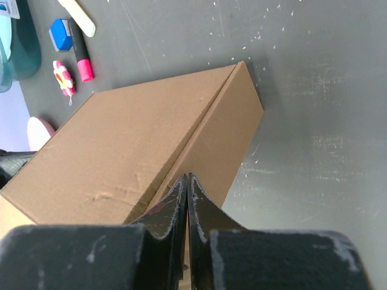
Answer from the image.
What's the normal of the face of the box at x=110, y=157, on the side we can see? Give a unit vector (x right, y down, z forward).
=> x=-0.46, y=-0.65, z=-0.61
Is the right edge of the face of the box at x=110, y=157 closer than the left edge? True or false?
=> true
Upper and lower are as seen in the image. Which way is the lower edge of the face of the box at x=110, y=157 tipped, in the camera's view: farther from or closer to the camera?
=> closer
